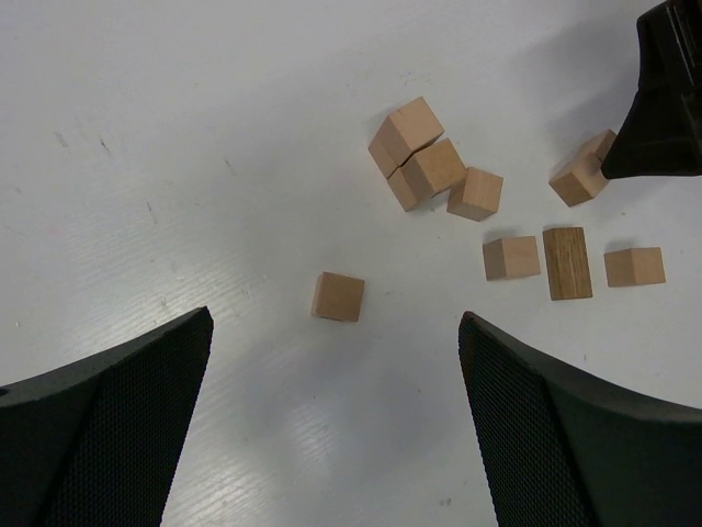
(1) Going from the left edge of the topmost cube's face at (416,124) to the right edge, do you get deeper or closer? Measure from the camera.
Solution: deeper
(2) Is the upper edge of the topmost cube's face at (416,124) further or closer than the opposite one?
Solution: further
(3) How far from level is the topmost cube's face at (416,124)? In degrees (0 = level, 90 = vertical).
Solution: 0 deg
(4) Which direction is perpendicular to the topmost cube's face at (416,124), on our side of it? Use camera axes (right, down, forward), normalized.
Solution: (0.21, -0.14, -0.97)
